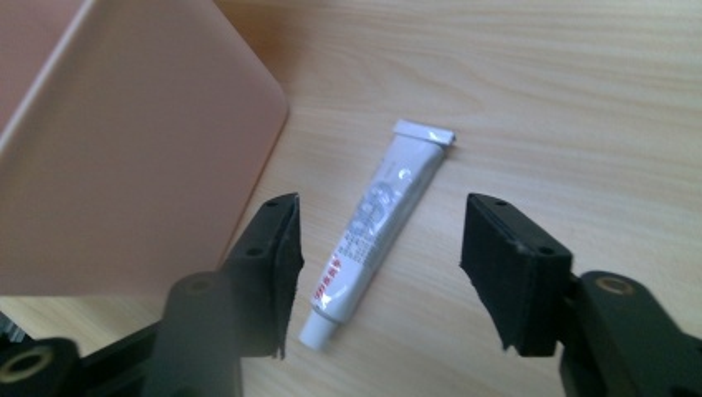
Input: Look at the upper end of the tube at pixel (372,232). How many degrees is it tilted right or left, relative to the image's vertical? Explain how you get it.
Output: Ends: upper (432,121); lower (310,347)
Result: Right by 28 degrees
